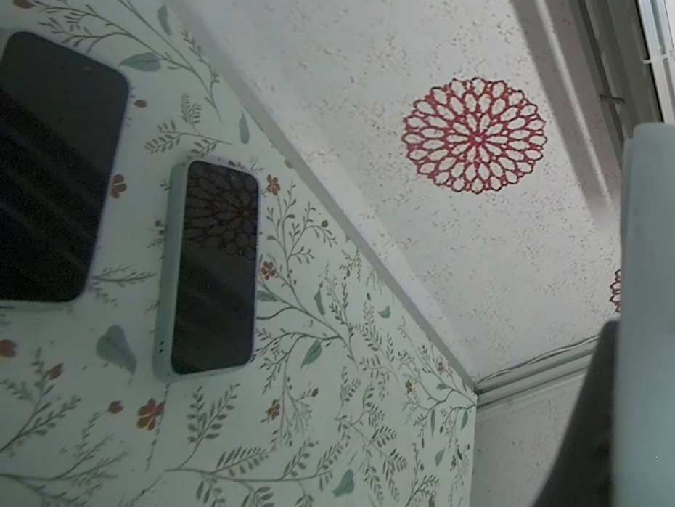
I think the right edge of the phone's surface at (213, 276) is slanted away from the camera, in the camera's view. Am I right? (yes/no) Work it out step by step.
Normal (right, down, forward): x=0.82, y=-0.20, z=-0.53
Result: yes
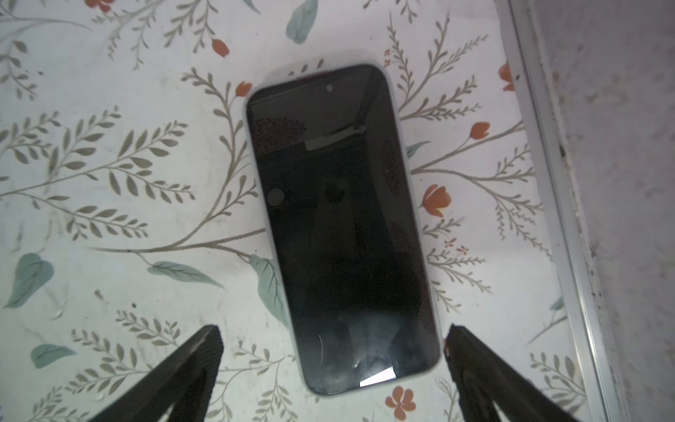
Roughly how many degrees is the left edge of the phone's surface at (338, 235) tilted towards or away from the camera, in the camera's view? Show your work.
Normal (right, down, forward): x=0.03, y=0.06, z=-1.00
Result: towards by 2°
